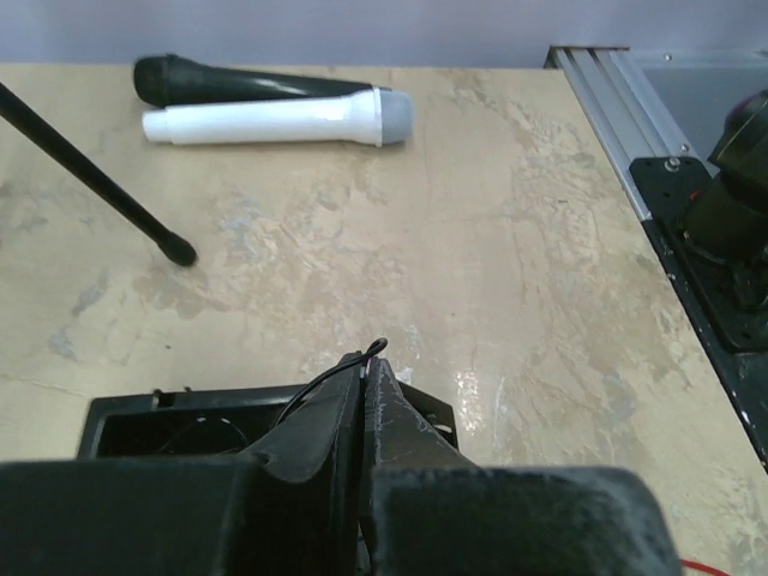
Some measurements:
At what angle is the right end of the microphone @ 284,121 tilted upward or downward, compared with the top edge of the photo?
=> 3° upward.
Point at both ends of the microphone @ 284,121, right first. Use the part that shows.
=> 412,116 and 143,128
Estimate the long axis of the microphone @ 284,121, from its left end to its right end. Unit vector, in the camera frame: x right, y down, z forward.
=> x=1.00, y=-0.05, z=0.01
